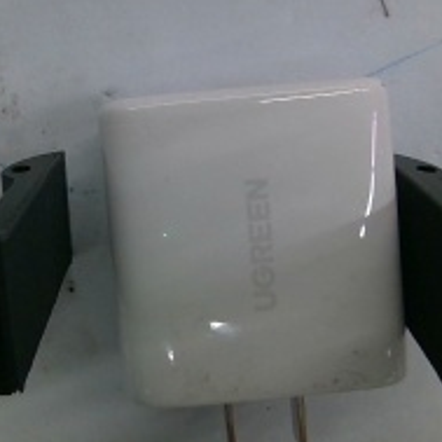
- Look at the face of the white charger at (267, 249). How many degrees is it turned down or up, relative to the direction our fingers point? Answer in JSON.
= {"direction": "up", "degrees": 17}
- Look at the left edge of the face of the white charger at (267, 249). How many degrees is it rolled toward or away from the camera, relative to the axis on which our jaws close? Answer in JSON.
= {"direction": "none", "degrees": 0}
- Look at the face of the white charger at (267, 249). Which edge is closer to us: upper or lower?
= Upper
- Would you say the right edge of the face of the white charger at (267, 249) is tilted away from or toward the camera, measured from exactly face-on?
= Away
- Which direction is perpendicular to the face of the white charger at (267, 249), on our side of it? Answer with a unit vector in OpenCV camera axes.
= (0.09, 0.09, -0.99)
